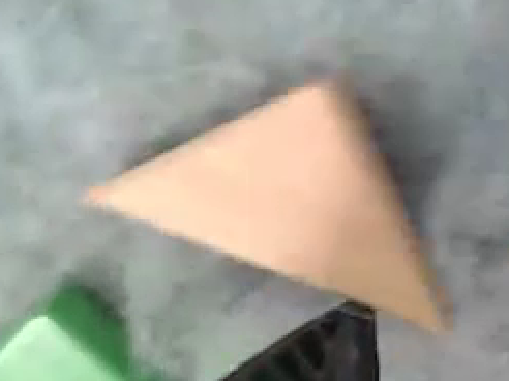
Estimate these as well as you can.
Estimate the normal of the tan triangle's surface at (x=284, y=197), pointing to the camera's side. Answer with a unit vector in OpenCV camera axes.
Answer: (-0.19, 0.46, -0.87)
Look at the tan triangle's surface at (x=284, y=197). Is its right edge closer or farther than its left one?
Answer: Closer
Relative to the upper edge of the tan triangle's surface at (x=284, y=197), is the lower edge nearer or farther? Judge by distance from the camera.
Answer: Farther
